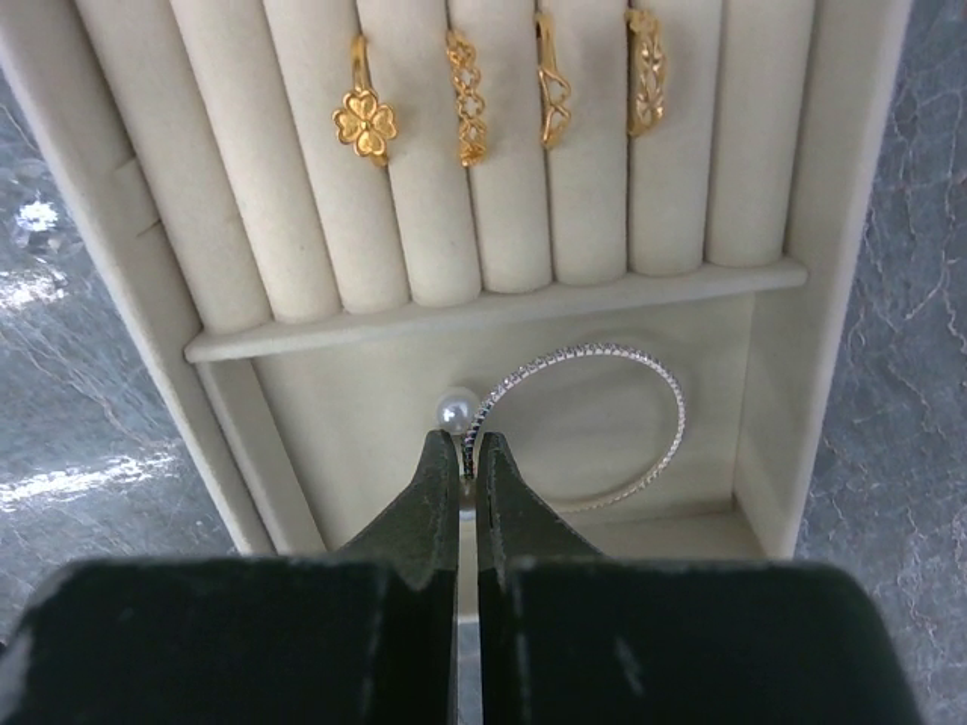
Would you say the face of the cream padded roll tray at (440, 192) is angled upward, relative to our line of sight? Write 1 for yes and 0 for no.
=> 0
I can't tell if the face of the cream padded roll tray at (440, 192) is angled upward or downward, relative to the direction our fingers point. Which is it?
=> up
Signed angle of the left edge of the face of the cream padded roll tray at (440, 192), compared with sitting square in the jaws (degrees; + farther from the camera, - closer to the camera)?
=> -2
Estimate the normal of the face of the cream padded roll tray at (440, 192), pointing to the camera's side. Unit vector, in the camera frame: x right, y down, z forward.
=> [0.04, 0.50, -0.86]
